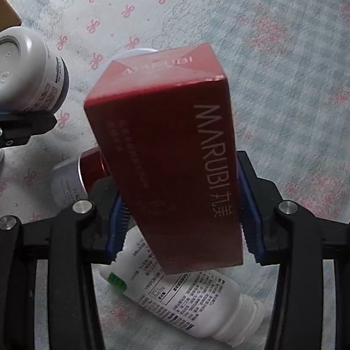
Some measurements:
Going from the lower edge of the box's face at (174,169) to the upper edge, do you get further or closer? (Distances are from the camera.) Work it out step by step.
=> Normal (right, down, forward): x=0.01, y=0.67, z=-0.75
Result: closer
